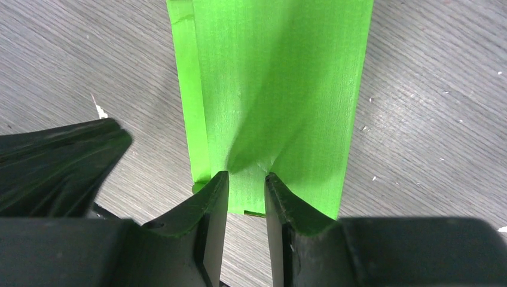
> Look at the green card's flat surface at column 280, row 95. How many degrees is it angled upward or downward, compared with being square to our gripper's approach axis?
Up by 25°
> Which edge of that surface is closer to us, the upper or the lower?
Upper
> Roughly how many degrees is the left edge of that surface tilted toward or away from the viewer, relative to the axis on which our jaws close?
Away by 12°
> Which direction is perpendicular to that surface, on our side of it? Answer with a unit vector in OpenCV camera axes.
(-0.19, 0.41, -0.89)
